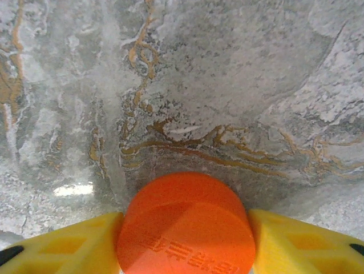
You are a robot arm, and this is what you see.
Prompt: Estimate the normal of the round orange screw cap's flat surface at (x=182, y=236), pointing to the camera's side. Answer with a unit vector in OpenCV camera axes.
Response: x=0.01, y=0.35, z=-0.94

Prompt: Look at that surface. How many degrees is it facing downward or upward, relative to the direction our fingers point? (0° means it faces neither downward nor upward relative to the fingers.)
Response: 5 deg upward.

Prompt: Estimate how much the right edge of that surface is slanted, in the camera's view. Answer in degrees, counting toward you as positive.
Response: -1

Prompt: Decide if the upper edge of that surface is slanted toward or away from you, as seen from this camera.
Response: Toward me.

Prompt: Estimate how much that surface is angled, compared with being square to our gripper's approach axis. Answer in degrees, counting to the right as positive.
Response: 1

